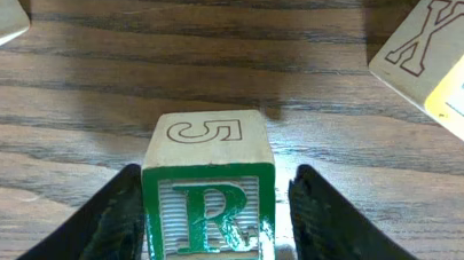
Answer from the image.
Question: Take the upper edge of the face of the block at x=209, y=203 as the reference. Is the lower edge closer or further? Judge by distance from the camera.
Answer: further

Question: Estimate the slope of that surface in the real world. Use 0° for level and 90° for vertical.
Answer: 3 degrees

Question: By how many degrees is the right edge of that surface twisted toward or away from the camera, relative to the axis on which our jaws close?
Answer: away from the camera by 1 degree

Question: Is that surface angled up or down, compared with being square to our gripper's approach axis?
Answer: up

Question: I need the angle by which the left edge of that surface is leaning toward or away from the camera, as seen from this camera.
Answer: toward the camera by 1 degree

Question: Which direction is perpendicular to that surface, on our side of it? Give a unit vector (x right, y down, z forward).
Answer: (0.06, 0.46, -0.89)

